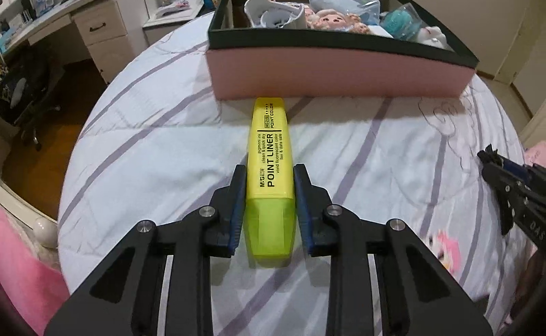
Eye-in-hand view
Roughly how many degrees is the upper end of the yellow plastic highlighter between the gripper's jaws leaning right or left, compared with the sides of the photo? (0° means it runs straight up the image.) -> 1° right
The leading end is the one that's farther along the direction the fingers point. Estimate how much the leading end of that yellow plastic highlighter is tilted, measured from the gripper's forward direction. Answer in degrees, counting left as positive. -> -1
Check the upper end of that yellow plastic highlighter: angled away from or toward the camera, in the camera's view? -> Away
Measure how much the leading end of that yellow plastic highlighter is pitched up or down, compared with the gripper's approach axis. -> 35° up
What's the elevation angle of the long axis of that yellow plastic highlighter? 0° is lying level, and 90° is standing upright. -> 0°
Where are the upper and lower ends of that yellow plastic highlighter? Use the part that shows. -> (270, 97) and (268, 267)
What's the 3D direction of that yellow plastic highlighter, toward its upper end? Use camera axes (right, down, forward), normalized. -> x=0.00, y=-0.90, z=0.44
